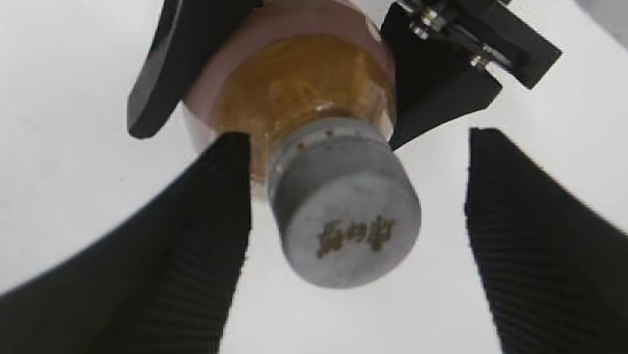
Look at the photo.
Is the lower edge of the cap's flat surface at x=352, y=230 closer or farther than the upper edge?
farther
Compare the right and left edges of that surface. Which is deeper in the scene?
right
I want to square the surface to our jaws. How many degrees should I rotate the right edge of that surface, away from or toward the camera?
turn it 16° toward the camera
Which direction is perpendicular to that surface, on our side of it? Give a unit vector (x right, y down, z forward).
[0.23, 0.53, -0.82]
